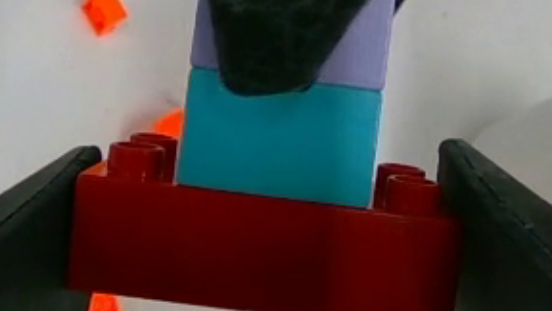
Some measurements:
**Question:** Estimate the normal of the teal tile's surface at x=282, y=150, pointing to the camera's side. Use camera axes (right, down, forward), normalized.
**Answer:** (-0.01, 0.17, -0.99)

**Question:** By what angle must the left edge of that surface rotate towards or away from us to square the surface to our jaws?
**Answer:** Turn it 1 degree away from us.

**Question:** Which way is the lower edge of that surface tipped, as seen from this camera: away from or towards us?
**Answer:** Away.

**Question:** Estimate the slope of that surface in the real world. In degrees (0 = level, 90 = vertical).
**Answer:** 42 degrees.

